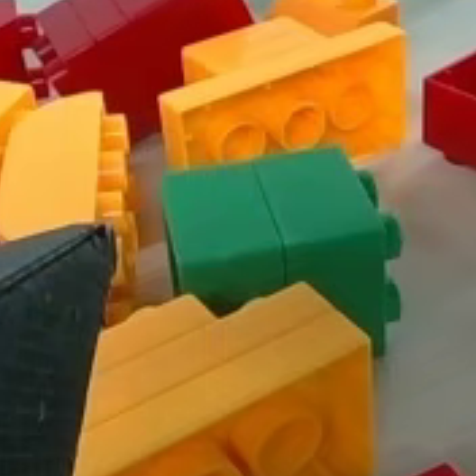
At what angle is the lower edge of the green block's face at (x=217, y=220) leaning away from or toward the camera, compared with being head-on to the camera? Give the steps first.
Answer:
Normal (right, down, forward): (-0.11, -0.82, -0.57)
Result: toward by 56 degrees
